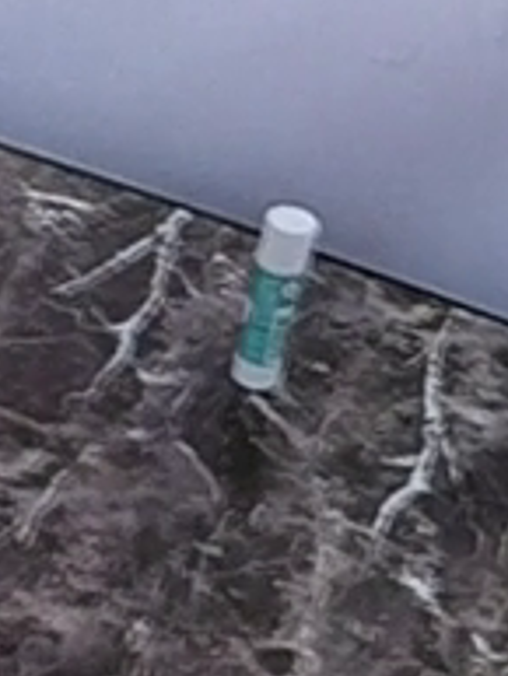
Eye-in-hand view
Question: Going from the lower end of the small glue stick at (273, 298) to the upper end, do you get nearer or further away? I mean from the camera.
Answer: Nearer

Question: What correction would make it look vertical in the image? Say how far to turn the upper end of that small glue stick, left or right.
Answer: Turn it 14° left

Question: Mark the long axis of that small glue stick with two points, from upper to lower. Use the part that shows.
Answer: (296, 206) and (252, 390)

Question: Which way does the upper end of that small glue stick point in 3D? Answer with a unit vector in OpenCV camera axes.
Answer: [0.17, -0.79, -0.58]

